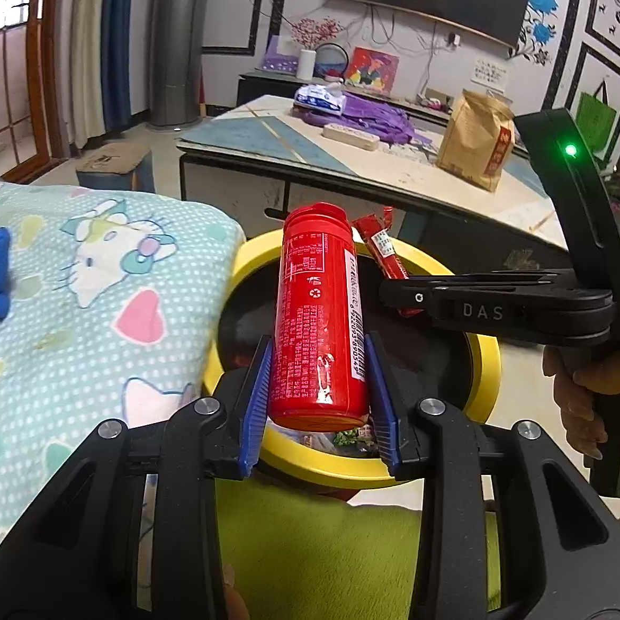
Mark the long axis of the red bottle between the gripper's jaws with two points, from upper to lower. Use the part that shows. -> [318, 202] and [318, 432]
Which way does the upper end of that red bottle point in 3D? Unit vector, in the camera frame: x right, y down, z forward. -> x=0.02, y=-0.85, z=0.53
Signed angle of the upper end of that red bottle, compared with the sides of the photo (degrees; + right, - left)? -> 0
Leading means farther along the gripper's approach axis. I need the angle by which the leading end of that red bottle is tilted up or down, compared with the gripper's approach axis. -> 36 degrees up.
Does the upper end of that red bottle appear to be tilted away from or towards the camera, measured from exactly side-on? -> Away.
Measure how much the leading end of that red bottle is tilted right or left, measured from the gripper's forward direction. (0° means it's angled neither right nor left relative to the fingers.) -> 1 degree right.
